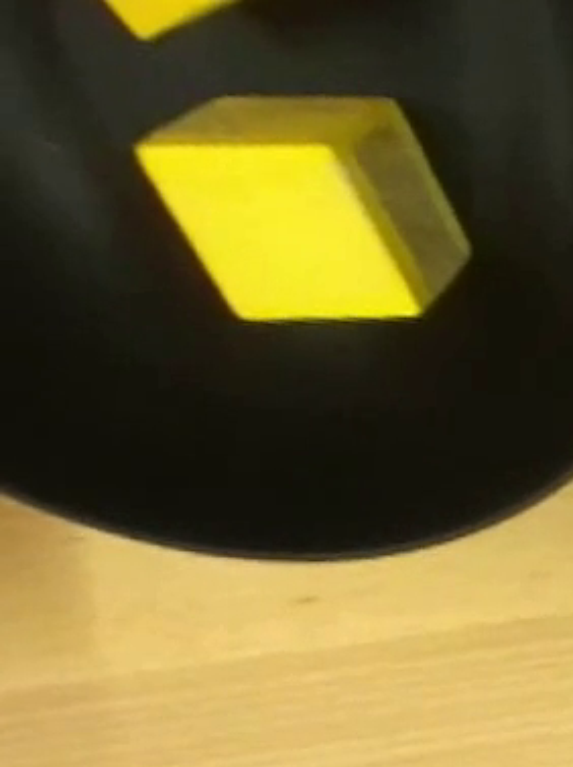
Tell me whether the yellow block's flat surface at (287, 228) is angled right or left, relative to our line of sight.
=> Left.
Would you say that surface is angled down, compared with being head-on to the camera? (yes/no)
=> Yes.
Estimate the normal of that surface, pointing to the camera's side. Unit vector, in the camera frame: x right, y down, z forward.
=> x=-0.37, y=0.42, z=-0.83
